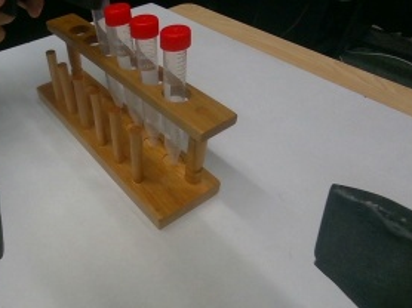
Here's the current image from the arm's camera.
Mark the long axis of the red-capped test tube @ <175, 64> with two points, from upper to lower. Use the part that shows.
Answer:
<175, 25> and <174, 101>
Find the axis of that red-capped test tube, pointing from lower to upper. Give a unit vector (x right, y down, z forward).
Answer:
[0.08, -0.74, -0.67]
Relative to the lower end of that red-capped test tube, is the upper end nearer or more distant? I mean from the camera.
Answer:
Nearer.
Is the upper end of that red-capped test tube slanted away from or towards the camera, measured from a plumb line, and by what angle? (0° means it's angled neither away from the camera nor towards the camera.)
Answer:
Away by 1 degree.
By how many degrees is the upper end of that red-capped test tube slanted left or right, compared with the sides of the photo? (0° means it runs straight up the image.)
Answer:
Right by 1 degree.
